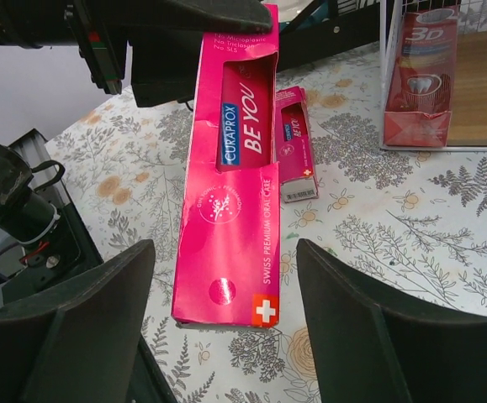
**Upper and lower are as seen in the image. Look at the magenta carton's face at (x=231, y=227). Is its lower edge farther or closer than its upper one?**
closer

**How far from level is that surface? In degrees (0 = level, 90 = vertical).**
24 degrees

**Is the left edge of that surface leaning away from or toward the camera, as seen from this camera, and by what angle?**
0 degrees

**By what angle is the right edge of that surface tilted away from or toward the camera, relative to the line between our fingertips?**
1 degree toward the camera

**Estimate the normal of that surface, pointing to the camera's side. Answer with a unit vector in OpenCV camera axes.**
x=0.03, y=-0.42, z=-0.91

